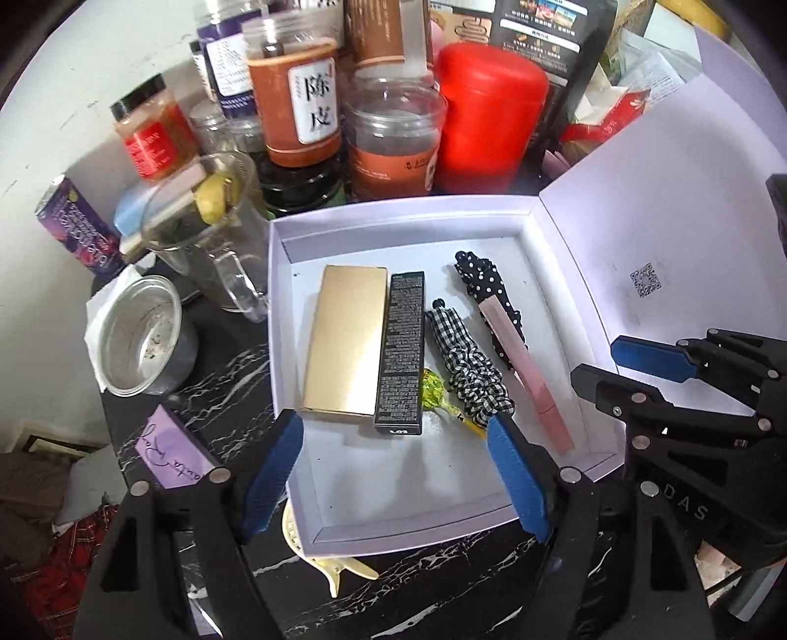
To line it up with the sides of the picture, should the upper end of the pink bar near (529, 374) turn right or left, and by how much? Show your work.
Ends: upper (485, 298); lower (567, 452)
Result: turn it 28 degrees right
